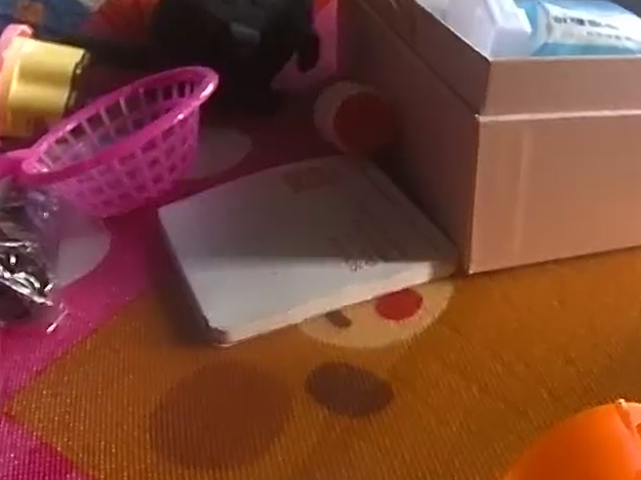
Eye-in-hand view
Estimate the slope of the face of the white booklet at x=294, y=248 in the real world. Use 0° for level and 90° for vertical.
3 degrees
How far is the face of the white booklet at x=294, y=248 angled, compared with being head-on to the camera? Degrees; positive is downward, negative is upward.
-55
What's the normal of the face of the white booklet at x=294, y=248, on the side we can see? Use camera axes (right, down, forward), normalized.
(-0.07, -0.83, -0.56)
